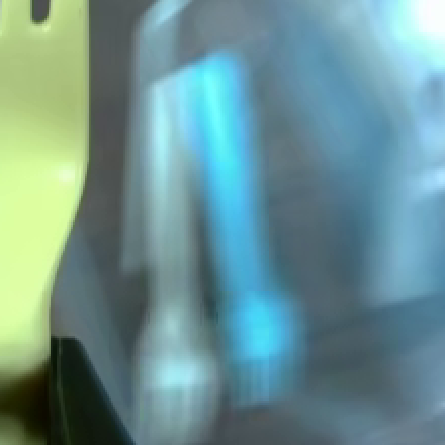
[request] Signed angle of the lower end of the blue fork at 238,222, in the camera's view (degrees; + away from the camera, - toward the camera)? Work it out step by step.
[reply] Ends: lower 274,404; upper 204,55
Axis, upper to lower (right, down, forward): (0.17, 0.98, 0.09)
Result: 6
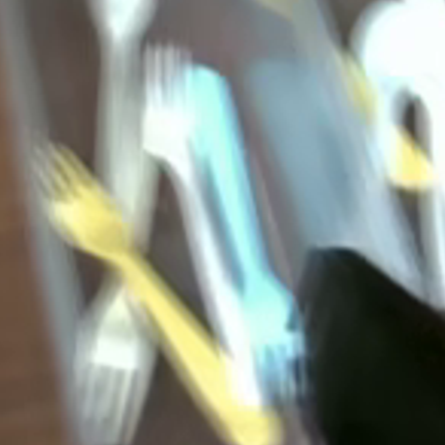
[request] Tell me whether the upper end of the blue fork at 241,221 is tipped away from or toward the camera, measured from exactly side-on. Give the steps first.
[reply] Ends: upper 198,65; lower 287,394
Axis, lower to upper (right, down, forward): (-0.23, -0.96, 0.18)
Result: away
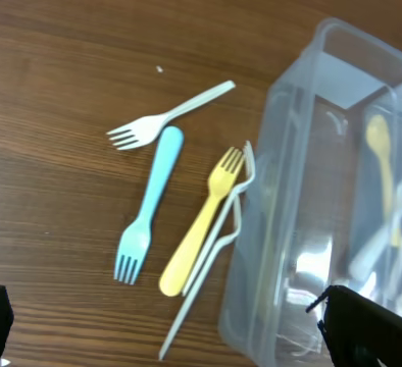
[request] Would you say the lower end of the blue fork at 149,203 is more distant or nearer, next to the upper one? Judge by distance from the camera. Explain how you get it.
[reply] Ends: lower 121,281; upper 177,128
Axis, upper to lower (right, down, forward): (-0.28, 0.90, -0.34)
Result: nearer
